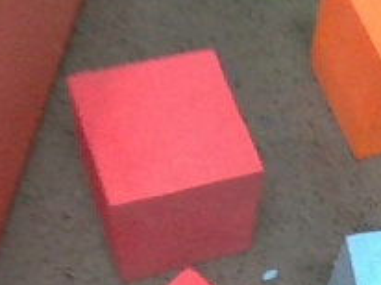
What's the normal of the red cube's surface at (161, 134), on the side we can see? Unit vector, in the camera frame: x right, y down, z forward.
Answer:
[0.02, -0.63, -0.78]
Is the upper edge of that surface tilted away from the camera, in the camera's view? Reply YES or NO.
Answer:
YES
